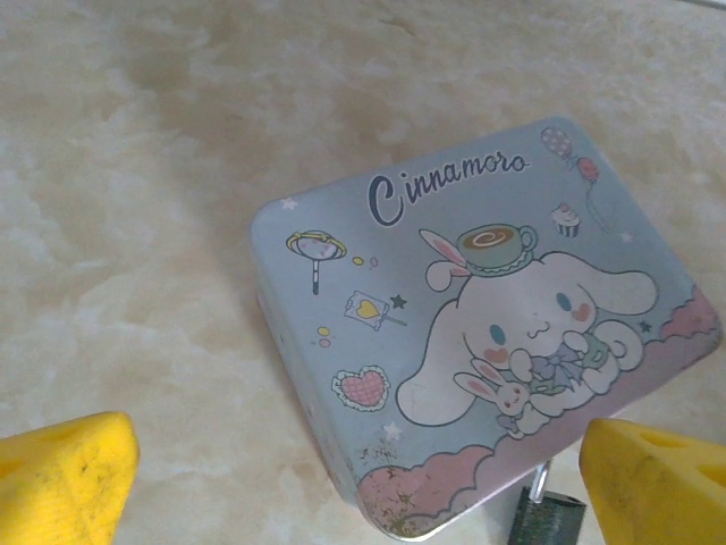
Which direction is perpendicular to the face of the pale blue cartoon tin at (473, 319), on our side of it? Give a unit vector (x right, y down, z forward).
[0.20, -0.38, -0.90]
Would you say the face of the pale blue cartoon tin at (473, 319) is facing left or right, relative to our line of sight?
right
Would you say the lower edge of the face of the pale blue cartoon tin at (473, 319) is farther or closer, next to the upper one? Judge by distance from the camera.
closer
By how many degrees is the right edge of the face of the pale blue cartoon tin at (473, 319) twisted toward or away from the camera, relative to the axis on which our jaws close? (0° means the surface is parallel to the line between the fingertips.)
11° away from the camera
